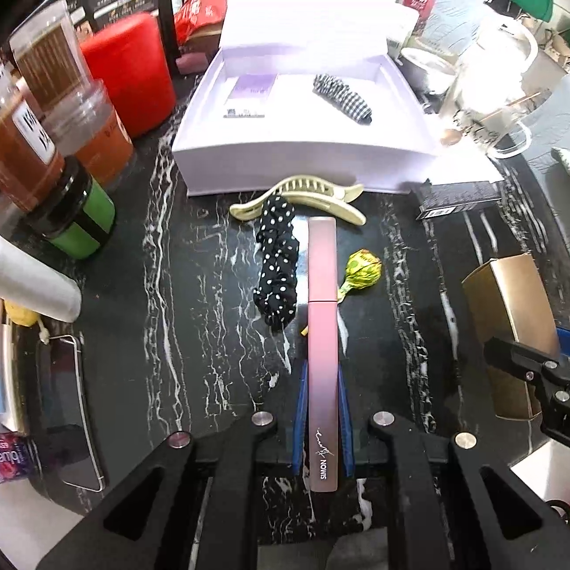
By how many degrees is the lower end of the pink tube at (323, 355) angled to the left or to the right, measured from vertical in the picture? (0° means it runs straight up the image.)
0°.
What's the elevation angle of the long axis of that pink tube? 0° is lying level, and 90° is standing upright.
5°.
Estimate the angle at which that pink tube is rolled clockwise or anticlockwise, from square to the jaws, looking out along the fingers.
0°.
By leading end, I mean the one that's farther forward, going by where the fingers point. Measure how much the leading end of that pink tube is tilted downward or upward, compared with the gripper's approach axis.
Upward by 65°.
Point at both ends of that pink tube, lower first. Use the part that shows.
(322, 492) and (323, 217)
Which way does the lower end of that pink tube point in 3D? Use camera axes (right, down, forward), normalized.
[-0.03, 0.98, -0.21]
